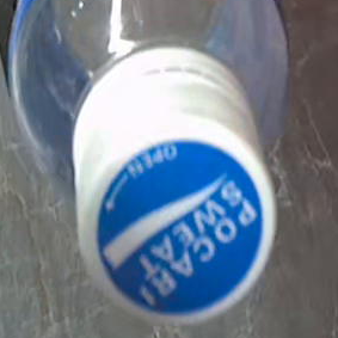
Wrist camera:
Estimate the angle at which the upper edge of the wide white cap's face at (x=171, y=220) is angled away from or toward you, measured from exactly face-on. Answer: Toward by 35 degrees
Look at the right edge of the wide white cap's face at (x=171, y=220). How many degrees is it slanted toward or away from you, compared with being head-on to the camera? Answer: Away by 1 degree
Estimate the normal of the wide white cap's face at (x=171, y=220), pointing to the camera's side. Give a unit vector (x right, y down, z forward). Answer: x=0.00, y=0.53, z=-0.85
